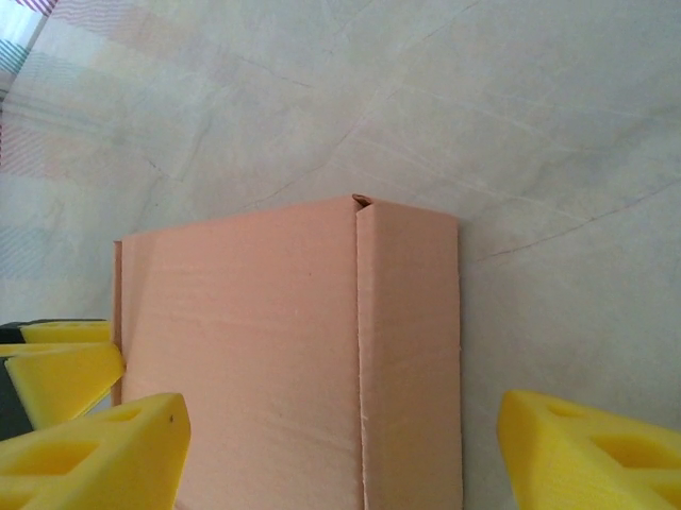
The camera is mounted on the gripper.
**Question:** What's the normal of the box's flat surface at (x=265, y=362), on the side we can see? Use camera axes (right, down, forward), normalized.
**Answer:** [-0.67, -0.02, -0.74]

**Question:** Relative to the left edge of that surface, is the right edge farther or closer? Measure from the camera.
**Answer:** closer

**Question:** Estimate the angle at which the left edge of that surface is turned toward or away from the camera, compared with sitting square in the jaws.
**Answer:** away from the camera by 42 degrees

